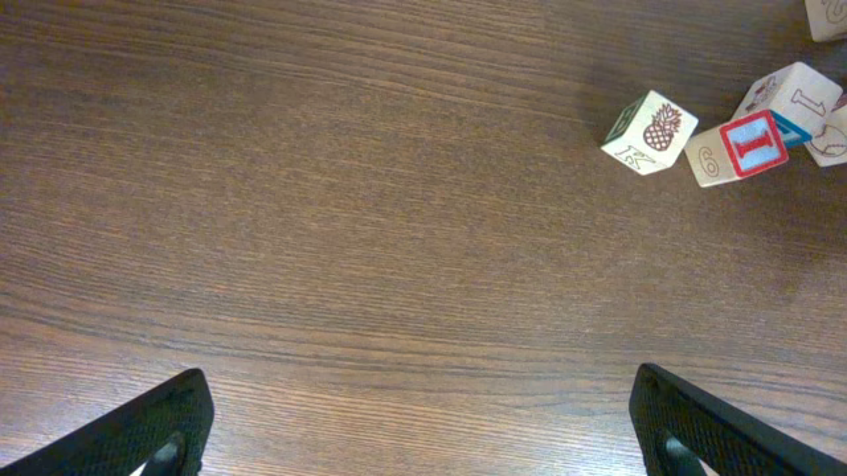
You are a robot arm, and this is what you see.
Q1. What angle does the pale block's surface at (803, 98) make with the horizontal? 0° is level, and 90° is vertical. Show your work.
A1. Normal (right, down, forward): [0.01, -0.02, -1.00]
Up: [0.02, -0.04, -1.00]
Result: 2°.

